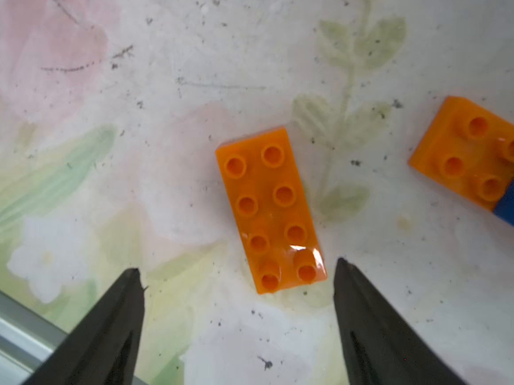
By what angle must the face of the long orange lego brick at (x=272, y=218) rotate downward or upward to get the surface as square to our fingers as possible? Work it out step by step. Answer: Normal (right, down, forward): [-0.01, 0.32, -0.95]
Fingers: [-0.05, -0.65, 0.76]
Result: turn it 21° down
